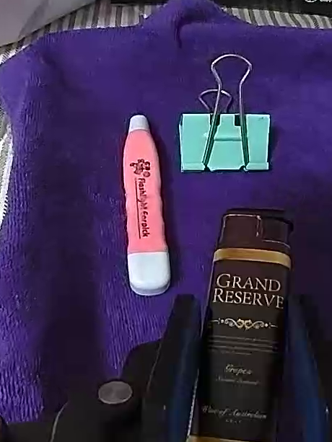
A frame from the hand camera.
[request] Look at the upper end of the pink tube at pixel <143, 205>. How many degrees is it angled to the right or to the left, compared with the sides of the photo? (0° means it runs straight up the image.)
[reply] 4° left
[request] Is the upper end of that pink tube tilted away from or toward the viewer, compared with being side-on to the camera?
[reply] away
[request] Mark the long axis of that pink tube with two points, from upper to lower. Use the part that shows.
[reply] <137, 114> and <152, 295>
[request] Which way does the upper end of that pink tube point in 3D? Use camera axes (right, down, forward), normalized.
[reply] (-0.10, -0.86, 0.50)
